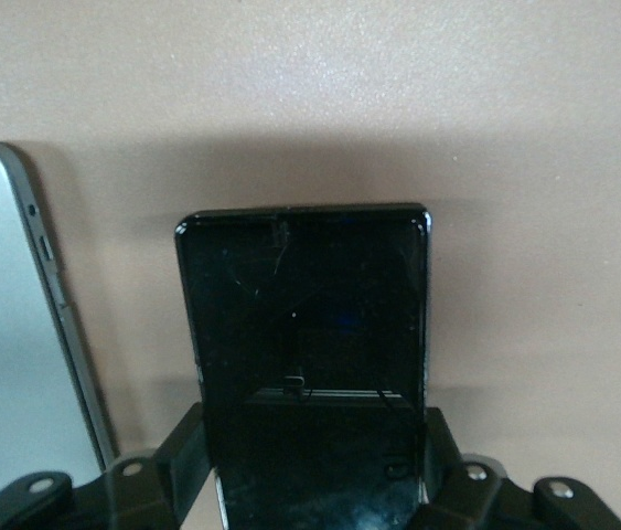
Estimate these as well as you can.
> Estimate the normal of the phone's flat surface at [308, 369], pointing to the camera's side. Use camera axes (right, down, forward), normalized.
x=-0.12, y=0.28, z=-0.95
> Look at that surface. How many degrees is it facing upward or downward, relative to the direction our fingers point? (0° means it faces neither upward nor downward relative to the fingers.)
10 degrees down
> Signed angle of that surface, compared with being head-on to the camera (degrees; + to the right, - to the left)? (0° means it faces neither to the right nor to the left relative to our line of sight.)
-8
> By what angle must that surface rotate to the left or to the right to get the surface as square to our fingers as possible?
turn it 3 degrees right
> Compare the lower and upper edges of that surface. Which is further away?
lower
